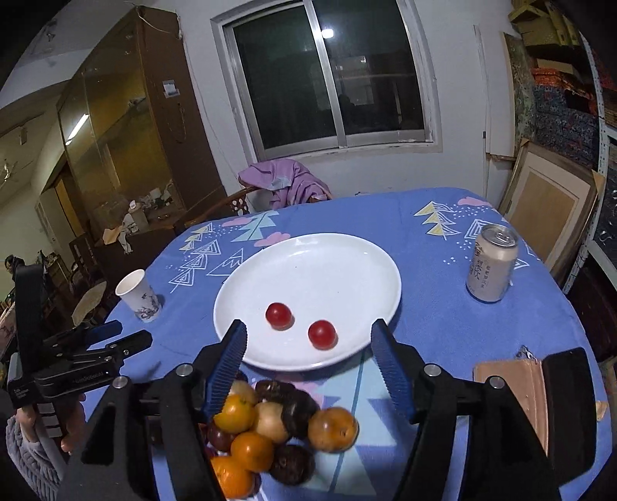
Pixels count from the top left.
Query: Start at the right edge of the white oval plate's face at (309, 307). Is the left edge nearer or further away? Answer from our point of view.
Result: further away
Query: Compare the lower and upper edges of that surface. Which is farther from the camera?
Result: upper
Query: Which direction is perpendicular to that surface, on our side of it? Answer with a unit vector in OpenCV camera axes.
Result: [-0.20, -0.83, -0.53]
